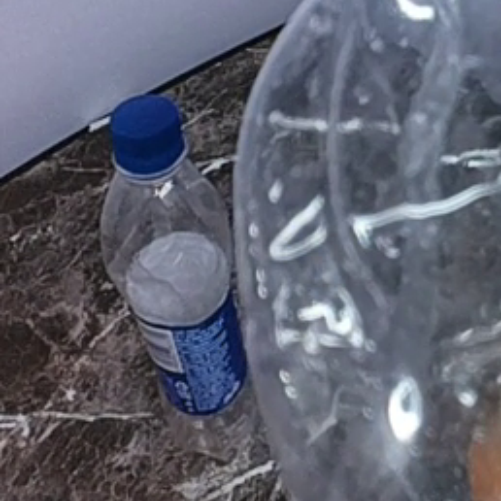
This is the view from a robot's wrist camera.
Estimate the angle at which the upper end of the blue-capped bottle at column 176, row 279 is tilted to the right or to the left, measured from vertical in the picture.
14 degrees left

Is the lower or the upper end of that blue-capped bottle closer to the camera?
upper

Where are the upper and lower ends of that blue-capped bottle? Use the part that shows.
column 140, row 97 and column 232, row 457

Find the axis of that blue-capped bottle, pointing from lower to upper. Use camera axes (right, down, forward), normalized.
(-0.11, -0.77, -0.63)

